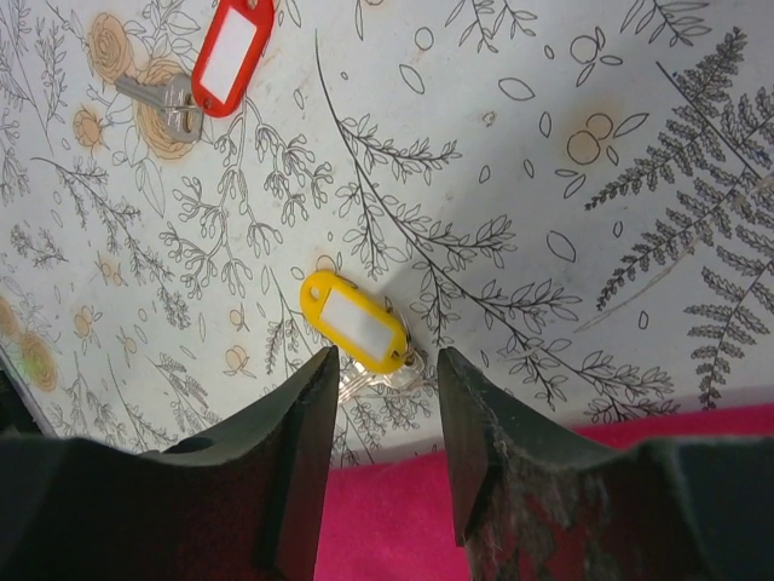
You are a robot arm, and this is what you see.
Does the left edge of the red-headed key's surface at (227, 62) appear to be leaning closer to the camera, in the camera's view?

no

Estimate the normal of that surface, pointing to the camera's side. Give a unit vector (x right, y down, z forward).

x=-0.41, y=0.23, z=-0.88

